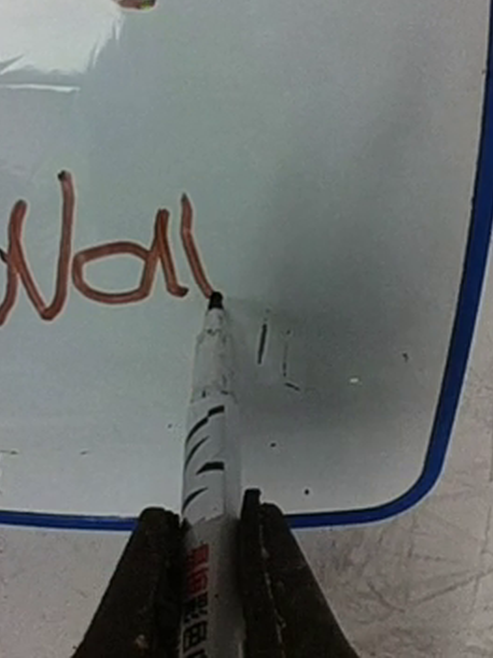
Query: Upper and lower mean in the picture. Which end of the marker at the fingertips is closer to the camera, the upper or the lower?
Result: the lower end
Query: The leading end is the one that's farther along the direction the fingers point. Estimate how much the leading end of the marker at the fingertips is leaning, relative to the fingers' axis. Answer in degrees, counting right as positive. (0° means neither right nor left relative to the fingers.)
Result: 1
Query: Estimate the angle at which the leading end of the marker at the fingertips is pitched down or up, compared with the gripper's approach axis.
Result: down by 6 deg
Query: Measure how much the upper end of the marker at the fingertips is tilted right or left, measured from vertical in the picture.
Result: right by 1 deg
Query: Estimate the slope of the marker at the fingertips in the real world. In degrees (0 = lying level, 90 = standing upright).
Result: 32 deg
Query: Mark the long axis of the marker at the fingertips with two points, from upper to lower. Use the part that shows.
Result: (214, 292) and (208, 657)
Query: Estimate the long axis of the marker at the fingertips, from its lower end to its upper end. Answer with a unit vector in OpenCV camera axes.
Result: [-0.04, -0.51, 0.86]
